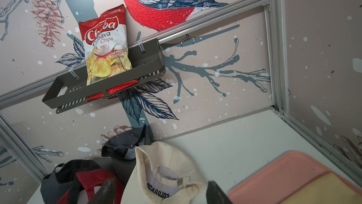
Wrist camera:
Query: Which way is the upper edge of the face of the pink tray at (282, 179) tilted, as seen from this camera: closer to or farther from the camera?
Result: Farther.
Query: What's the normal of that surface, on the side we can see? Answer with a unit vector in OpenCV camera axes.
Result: [-0.29, -0.79, -0.54]
